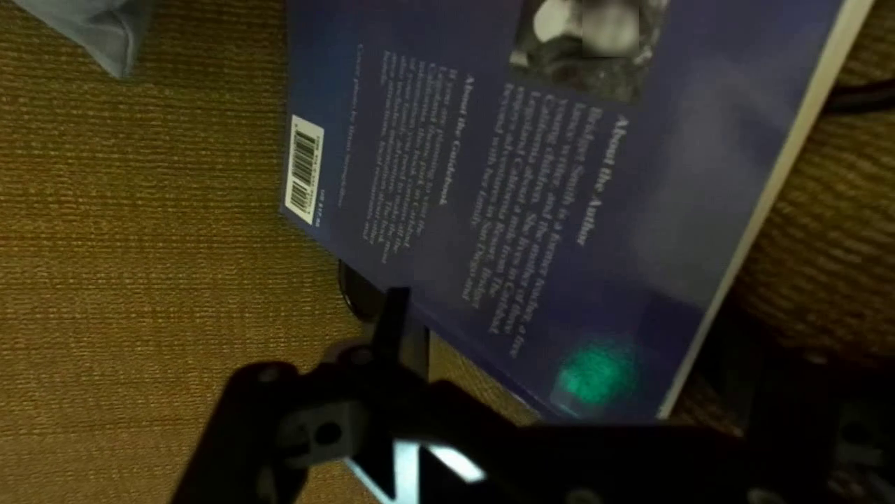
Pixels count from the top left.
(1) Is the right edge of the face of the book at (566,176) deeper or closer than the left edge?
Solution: closer
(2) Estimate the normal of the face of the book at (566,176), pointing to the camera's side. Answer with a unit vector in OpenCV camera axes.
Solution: x=-0.72, y=0.08, z=-0.69
